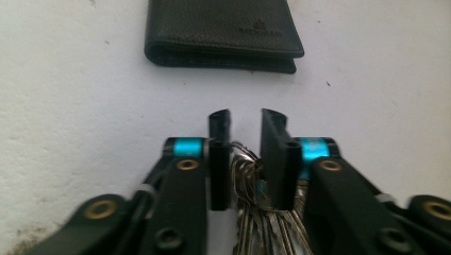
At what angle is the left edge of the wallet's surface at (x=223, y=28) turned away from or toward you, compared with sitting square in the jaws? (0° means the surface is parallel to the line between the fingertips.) toward by 12°
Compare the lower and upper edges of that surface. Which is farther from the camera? upper
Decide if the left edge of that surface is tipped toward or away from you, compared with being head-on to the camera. toward
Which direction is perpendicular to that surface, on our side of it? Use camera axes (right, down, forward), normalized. [0.20, -0.45, -0.87]
